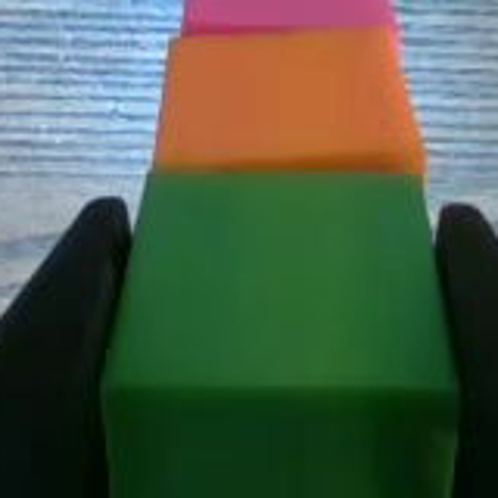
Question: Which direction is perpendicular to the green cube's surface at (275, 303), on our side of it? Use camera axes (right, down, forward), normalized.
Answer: x=-0.04, y=-0.67, z=-0.74

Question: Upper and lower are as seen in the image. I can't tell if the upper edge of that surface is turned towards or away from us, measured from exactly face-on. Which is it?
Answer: Away from us.

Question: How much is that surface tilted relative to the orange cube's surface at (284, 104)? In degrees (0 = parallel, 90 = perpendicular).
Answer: 2°.

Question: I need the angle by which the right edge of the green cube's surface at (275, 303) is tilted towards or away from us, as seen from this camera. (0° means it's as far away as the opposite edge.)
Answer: 1° towards us.

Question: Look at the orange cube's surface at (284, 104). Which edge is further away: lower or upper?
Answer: The upper edge.

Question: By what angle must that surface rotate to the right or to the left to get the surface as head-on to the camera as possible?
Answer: Turn it 1° to the right.

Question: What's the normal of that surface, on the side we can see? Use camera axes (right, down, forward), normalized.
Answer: x=-0.03, y=-0.69, z=-0.72

